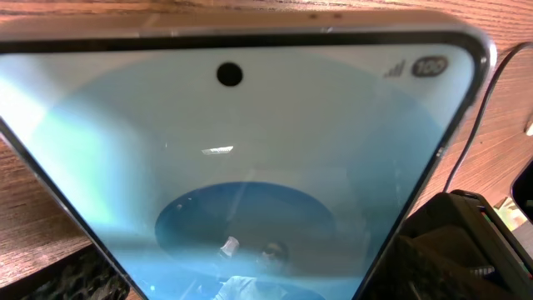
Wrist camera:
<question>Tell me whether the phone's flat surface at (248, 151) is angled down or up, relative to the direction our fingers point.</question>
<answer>Down.</answer>
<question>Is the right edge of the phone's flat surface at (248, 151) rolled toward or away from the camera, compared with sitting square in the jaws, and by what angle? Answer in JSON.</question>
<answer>{"direction": "away", "degrees": 1}</answer>
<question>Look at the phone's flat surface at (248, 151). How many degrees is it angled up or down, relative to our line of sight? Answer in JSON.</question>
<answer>{"direction": "down", "degrees": 38}</answer>
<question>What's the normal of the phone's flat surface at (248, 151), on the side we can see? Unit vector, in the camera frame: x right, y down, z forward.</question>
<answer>[0.02, 0.61, -0.79]</answer>
